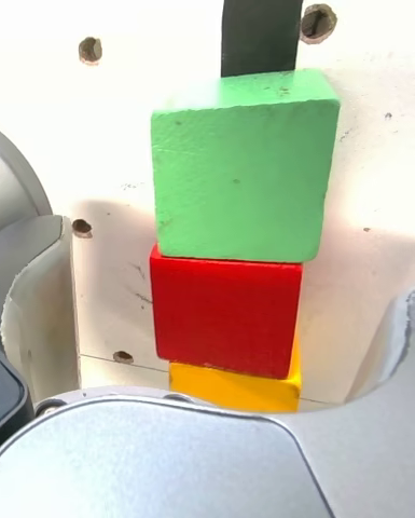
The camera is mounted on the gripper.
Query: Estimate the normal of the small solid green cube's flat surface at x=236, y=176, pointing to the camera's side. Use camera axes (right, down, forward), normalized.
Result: x=-0.06, y=0.49, z=-0.87
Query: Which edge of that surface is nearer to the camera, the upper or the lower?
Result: Upper.
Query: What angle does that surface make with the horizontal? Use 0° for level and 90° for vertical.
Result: 4 degrees.
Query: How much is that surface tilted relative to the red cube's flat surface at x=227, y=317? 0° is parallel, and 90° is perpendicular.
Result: 3 degrees.
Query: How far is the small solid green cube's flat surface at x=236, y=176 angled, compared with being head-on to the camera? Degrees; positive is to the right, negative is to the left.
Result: 0
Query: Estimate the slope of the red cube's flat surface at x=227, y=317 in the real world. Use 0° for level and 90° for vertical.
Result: 1 degree.
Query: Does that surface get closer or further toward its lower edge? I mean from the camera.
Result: Further.
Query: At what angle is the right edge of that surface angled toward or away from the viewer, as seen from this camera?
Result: Toward by 5 degrees.
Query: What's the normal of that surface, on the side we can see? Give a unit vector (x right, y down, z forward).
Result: x=-0.10, y=0.50, z=-0.86
